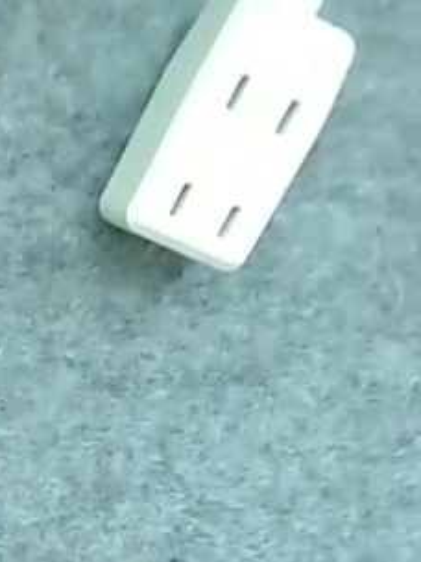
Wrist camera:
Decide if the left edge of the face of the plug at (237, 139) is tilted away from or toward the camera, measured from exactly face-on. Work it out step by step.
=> Normal (right, down, forward): (0.41, 0.20, -0.89)
Result: toward the camera
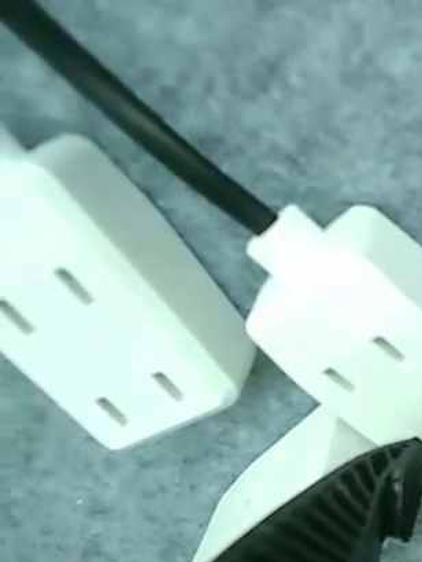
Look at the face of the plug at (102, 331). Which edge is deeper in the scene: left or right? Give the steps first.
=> Normal (right, down, forward): (-0.22, 0.50, -0.84)
Result: the left edge
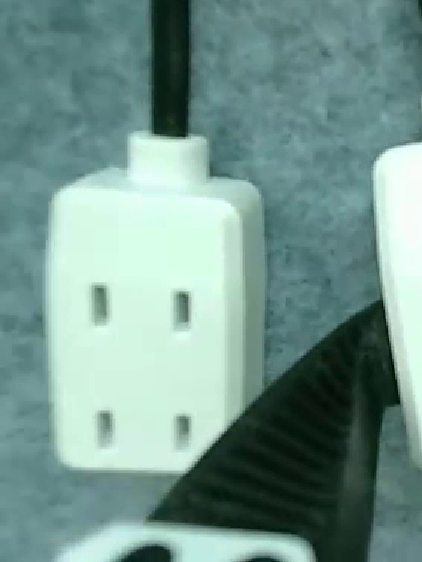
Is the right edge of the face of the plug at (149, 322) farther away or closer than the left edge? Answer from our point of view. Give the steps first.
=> Normal (right, down, forward): (-0.32, 0.22, -0.92)
Result: closer
